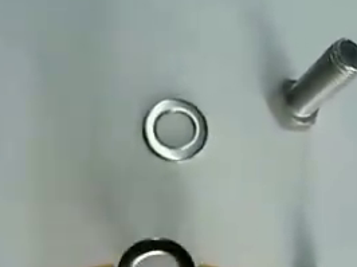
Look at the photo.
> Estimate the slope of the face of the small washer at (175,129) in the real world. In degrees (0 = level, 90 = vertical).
1 deg
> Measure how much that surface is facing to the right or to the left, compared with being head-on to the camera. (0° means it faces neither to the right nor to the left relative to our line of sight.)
Right by 6 deg
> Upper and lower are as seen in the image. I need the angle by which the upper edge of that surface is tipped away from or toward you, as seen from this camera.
Away by 19 deg
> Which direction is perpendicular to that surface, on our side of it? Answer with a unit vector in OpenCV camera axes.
x=0.12, y=-0.31, z=-0.94
